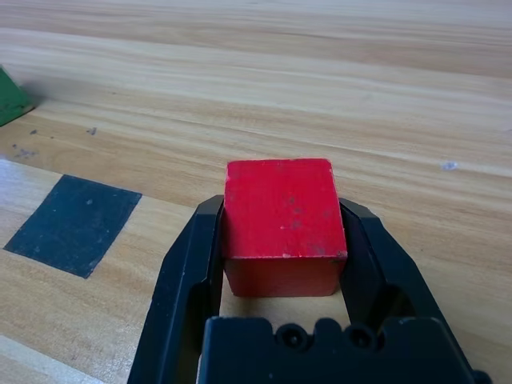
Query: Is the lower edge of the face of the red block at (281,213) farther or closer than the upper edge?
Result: closer
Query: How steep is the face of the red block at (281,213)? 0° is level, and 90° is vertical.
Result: 8 deg
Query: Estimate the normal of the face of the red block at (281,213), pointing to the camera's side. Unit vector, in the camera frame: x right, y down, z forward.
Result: (-0.03, -0.55, -0.83)
